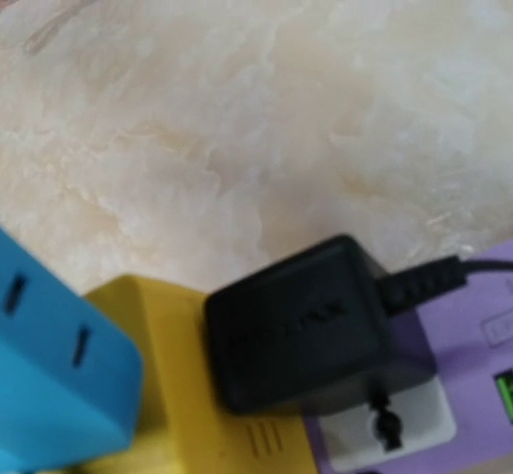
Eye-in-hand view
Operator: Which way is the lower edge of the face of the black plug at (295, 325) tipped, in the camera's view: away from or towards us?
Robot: Towards us
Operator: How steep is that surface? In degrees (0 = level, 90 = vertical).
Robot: 2°
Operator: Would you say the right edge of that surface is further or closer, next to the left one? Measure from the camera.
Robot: Closer
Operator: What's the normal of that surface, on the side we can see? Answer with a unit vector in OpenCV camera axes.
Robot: x=-0.44, y=-0.34, z=-0.83
